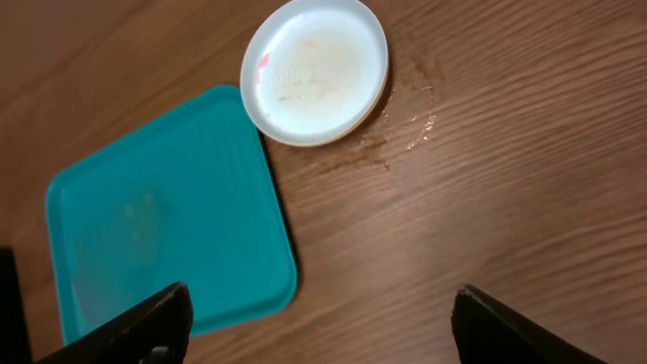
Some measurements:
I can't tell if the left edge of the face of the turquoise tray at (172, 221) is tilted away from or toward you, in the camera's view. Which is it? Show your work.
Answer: Normal (right, down, forward): [-0.33, -0.09, -0.94]
Result: Away from me.
